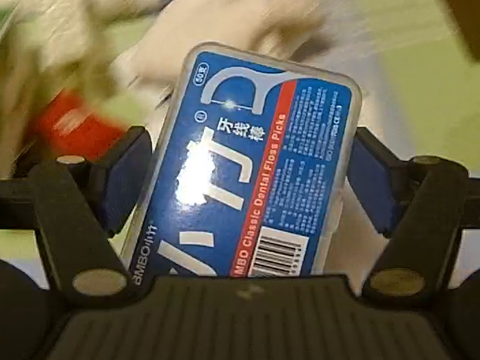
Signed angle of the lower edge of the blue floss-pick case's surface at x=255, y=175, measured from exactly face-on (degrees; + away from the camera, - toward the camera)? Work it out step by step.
Normal (right, down, forward): (-0.04, -0.12, -0.99)
Result: -8
